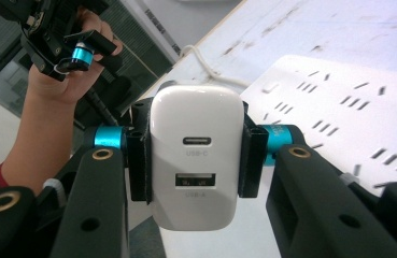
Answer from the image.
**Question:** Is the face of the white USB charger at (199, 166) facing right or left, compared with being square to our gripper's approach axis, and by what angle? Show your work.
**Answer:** Normal (right, down, forward): x=0.08, y=0.24, z=-0.97
Fingers: x=-0.12, y=-0.31, z=0.94
Result: 3 deg left.

